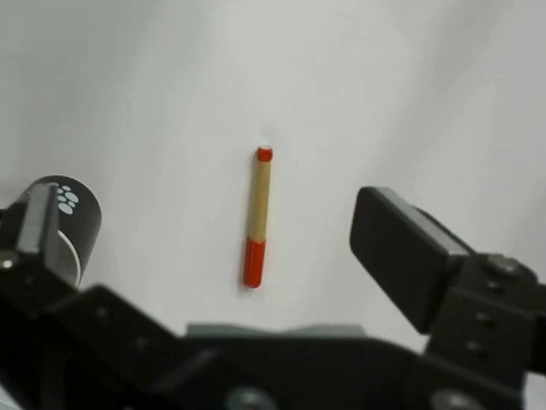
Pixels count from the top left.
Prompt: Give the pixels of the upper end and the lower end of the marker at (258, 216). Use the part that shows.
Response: (265, 146) and (251, 287)

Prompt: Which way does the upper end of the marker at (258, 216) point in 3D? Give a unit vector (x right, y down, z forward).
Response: x=0.11, y=-0.93, z=-0.34

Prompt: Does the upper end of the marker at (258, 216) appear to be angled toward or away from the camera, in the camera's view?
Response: toward

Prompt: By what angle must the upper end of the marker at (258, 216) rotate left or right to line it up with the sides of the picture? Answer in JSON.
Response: {"turn": "left", "degrees": 6}

